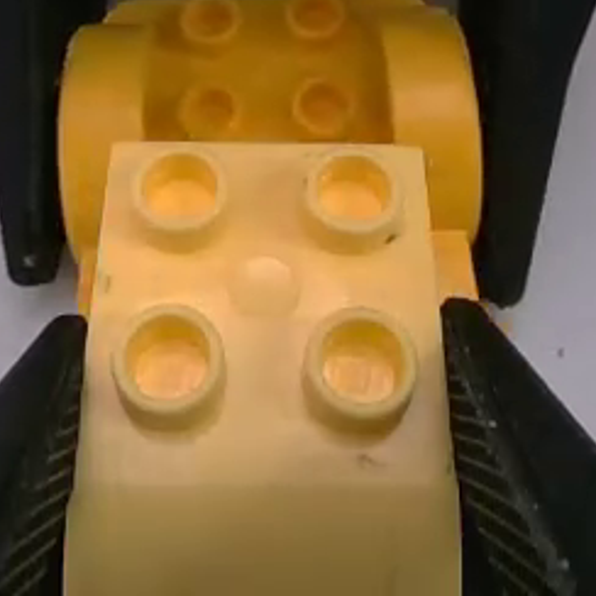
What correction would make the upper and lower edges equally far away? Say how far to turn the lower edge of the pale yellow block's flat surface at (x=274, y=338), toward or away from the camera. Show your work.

Normal (right, down, forward): x=0.03, y=-0.38, z=-0.92
Result: turn it 20 degrees away from the camera

